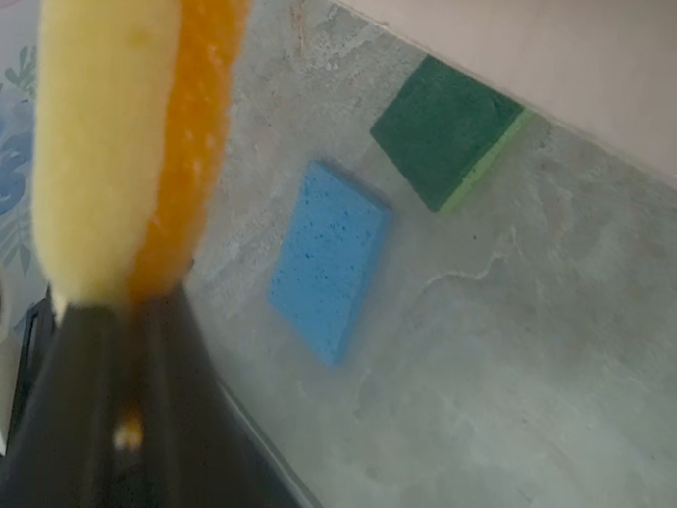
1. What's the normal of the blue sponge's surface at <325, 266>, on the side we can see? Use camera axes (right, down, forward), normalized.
(-0.62, 0.07, -0.79)
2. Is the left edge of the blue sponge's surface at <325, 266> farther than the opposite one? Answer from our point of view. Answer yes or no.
Yes.
